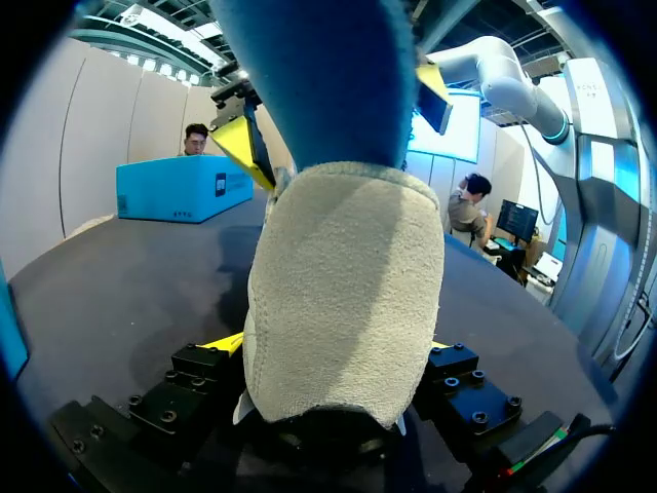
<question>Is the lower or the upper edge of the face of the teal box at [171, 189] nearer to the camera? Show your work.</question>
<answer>Normal (right, down, forward): [0.02, 0.37, -0.93]
Result: upper</answer>
